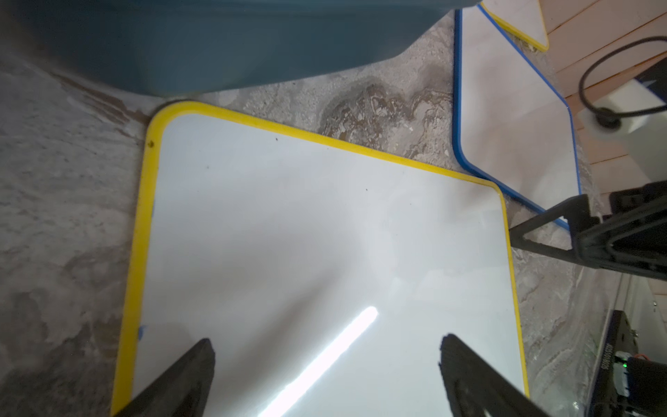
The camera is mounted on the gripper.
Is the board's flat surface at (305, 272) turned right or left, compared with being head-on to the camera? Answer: right
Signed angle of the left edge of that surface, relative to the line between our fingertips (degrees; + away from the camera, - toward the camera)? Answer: -28
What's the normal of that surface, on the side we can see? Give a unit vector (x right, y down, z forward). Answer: [0.49, -0.17, -0.86]
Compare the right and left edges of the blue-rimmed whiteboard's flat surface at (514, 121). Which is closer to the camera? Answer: left
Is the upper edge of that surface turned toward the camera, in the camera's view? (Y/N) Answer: N
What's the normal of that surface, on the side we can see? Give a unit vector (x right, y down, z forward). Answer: [0.49, -0.17, -0.86]
